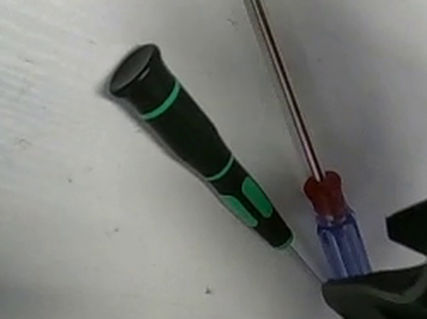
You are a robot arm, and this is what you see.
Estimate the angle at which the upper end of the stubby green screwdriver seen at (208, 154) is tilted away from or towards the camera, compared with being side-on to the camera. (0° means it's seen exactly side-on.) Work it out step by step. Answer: Ends: upper (122, 60); lower (288, 244)
Axis, lower to upper (right, down, forward): (-0.55, -0.59, -0.58)
Result: Towards by 36 degrees
